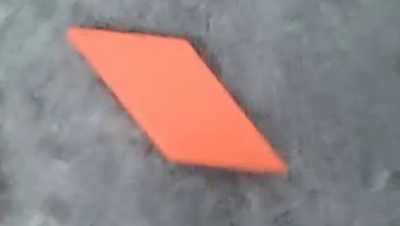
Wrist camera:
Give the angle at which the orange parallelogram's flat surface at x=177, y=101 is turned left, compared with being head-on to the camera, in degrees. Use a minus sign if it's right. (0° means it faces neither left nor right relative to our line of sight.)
-6
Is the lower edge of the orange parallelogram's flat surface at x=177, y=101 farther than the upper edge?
No.
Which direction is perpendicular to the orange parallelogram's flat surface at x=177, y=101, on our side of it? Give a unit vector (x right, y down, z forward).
[0.15, -0.16, -0.98]
